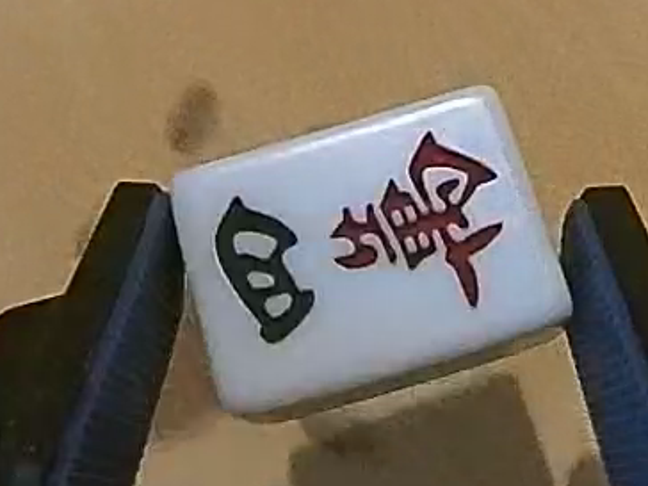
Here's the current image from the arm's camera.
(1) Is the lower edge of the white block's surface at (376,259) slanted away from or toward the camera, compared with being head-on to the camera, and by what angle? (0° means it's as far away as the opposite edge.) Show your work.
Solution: Normal (right, down, forward): x=-0.11, y=-0.13, z=-0.99
Result: Toward by 7 degrees
